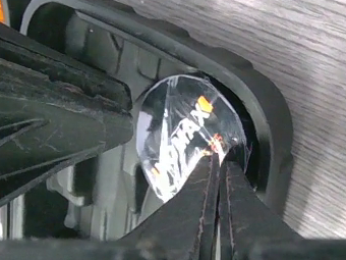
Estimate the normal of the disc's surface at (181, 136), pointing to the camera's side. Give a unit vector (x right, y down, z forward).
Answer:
x=-0.66, y=0.16, z=-0.74
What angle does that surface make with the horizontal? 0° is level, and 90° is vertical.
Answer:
5°.
